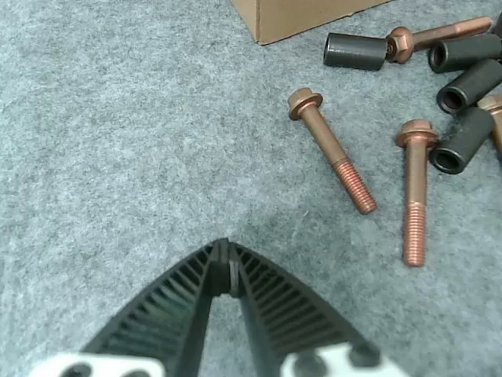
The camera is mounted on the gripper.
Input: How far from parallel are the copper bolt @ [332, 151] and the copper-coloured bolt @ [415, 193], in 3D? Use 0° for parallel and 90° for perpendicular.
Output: 36 degrees
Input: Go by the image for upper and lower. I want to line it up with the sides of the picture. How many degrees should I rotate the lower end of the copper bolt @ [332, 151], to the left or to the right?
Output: turn it left by 32 degrees
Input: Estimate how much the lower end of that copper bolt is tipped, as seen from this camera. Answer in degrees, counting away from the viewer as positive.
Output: -17
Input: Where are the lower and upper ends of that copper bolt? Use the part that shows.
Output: [370, 212] and [295, 91]
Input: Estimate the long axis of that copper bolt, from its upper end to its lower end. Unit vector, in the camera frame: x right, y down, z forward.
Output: [0.44, 0.85, -0.30]
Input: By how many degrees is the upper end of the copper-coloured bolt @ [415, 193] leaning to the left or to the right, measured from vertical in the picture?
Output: right by 2 degrees
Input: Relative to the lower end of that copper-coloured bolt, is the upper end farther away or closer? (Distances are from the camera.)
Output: farther away
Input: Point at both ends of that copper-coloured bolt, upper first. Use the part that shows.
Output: [418, 120] and [413, 266]
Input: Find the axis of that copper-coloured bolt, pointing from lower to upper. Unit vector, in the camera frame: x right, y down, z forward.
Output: [0.17, -0.94, 0.31]
